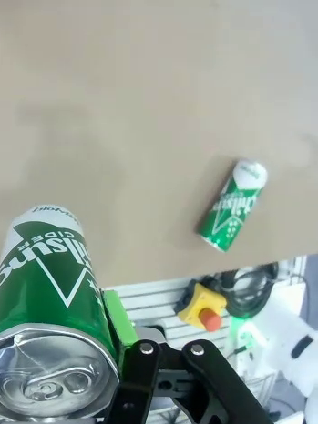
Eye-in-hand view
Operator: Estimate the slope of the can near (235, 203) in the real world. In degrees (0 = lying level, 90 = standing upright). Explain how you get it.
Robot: Ends: upper (257, 162); lower (211, 244)
Axis, lower to upper (right, down, forward): [0.54, -0.84, -0.02]
Up: [0.37, 0.21, -0.90]
Result: 2°
